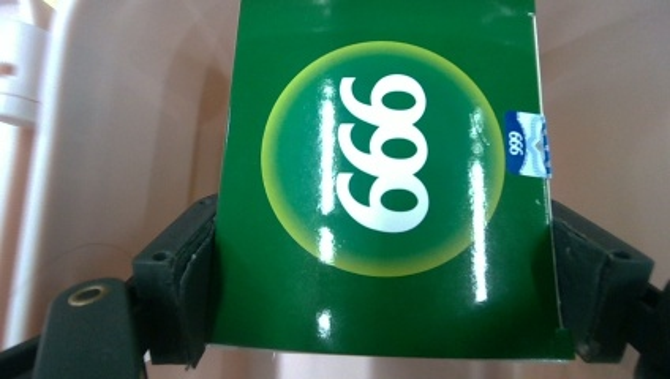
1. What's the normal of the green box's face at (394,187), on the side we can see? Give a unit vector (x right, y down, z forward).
(-0.02, -0.16, -0.99)
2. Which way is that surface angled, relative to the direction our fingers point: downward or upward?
upward
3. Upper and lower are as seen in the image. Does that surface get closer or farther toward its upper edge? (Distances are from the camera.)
farther
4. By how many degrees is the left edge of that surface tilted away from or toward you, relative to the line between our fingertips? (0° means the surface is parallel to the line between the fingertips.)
1° away from me
